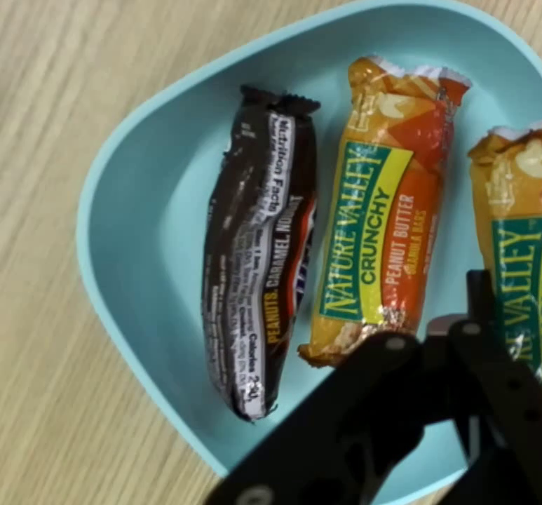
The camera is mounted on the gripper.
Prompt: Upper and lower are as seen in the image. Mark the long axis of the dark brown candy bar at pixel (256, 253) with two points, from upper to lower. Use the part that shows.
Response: (273, 91) and (239, 420)

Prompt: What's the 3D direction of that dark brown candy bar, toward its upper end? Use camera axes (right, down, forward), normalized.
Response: x=0.09, y=-0.98, z=-0.16

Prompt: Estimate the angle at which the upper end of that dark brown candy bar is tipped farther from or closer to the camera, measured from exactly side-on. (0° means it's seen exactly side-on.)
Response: 11 degrees closer to the camera

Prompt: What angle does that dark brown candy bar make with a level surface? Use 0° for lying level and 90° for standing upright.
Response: 4 degrees

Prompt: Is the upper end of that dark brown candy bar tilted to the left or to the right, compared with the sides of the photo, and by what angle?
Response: 6 degrees to the right

